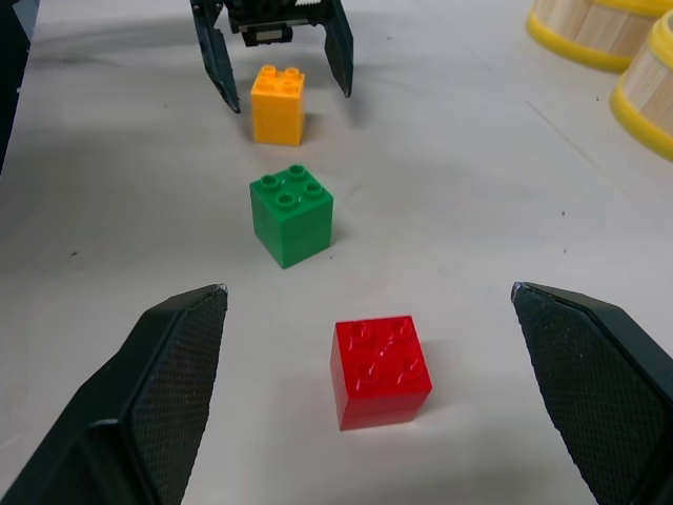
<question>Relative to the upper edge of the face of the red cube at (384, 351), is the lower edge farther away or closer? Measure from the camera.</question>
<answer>Closer</answer>
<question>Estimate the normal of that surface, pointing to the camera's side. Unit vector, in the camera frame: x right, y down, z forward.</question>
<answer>[0.01, -0.68, -0.73]</answer>
